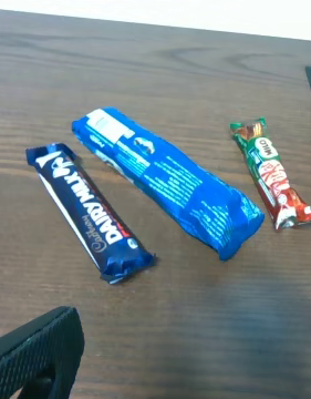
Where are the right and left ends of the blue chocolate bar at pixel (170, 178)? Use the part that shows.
(251, 238) and (80, 113)
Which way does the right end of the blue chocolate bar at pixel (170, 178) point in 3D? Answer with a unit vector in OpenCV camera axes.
(0.70, 0.55, -0.46)
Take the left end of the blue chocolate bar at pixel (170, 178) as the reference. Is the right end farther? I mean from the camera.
No.
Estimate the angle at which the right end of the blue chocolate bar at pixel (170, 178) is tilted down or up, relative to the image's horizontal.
Down by 36°.
